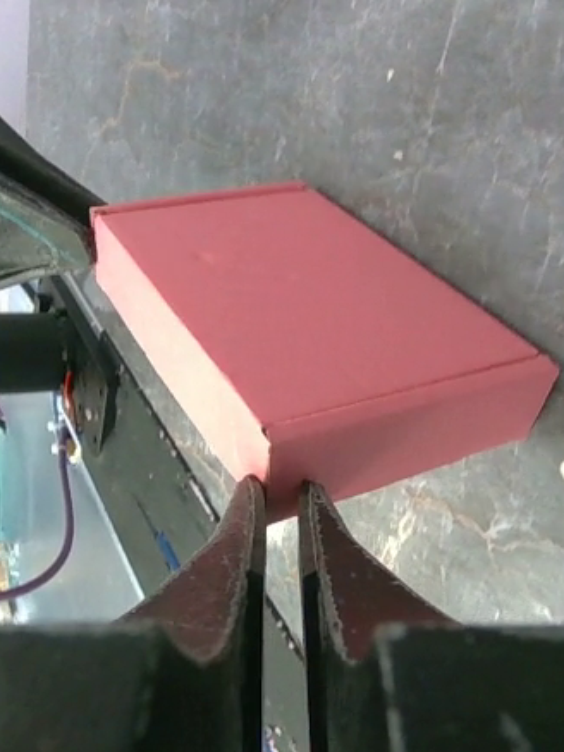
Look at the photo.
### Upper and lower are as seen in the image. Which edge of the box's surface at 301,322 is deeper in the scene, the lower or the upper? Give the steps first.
Normal (right, down, forward): x=0.06, y=-0.81, z=-0.58
Result: Upper.

